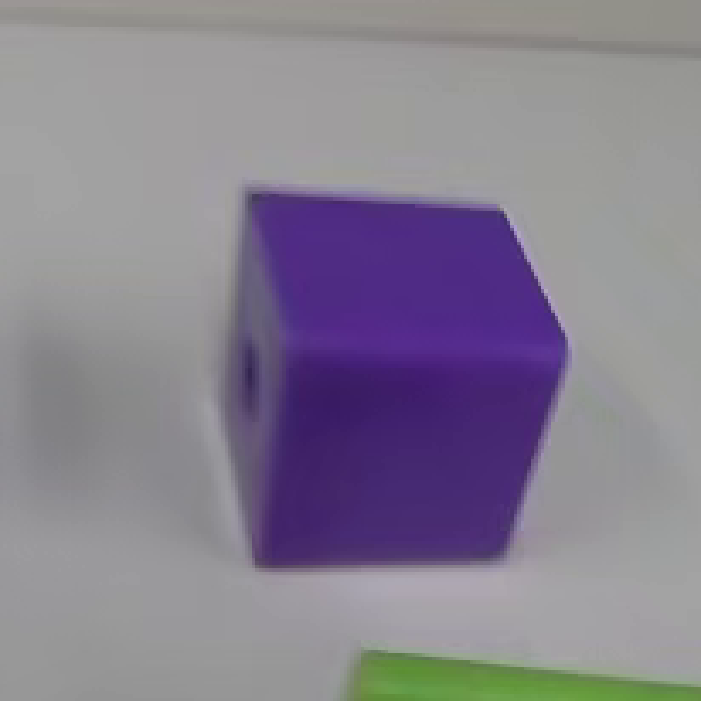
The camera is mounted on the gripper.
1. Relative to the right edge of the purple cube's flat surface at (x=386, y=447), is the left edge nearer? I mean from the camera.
Yes.
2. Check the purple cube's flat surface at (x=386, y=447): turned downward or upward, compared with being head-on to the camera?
Down.
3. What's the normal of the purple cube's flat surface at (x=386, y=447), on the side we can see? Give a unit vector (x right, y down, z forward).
x=0.20, y=0.48, z=-0.85
